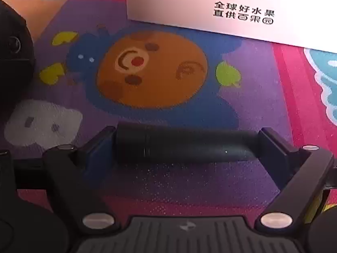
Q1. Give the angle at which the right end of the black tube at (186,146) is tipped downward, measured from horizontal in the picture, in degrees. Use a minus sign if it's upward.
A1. 1

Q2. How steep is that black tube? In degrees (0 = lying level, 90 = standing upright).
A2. 4°.

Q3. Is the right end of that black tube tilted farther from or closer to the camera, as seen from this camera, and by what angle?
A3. 8° farther.

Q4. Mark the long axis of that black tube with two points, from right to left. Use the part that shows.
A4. (258,146) and (114,143)

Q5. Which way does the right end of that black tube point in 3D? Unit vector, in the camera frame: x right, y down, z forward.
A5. [1.00, 0.04, 0.07]

